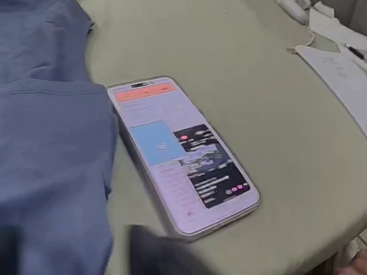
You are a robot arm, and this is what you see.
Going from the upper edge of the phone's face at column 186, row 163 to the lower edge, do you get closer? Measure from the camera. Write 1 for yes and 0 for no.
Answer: 1
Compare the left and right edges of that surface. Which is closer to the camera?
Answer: The left edge.
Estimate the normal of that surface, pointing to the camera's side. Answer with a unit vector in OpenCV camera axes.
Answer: (0.22, -0.66, -0.72)
